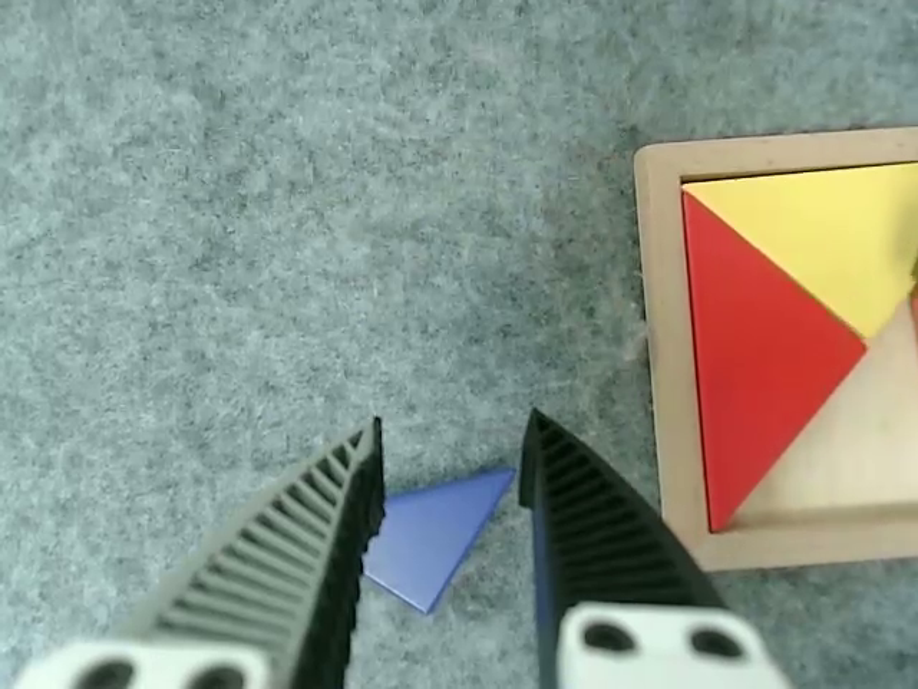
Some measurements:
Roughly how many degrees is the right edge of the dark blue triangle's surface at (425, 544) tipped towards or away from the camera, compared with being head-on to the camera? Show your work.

Normal (right, down, forward): x=-0.06, y=-0.03, z=-1.00
Result: towards by 7 degrees

